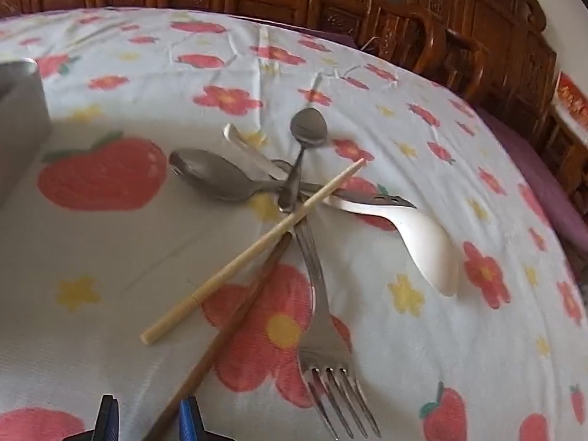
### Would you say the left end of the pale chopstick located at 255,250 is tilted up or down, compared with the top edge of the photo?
Down.

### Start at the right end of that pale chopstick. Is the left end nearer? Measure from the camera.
Yes.

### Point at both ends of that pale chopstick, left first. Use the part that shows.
142,341 and 364,158

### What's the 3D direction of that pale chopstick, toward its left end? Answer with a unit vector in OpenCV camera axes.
(-0.56, 0.46, -0.69)

